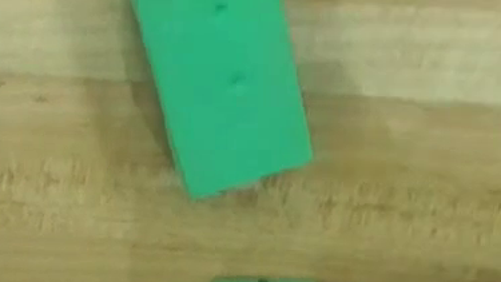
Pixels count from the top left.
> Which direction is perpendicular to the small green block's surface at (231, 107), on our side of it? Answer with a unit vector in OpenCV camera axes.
(0.18, 0.22, -0.96)
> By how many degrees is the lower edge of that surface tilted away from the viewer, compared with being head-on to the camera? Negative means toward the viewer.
11
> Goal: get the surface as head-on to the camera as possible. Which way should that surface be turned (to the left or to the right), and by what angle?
Turn it to the left by 9°.
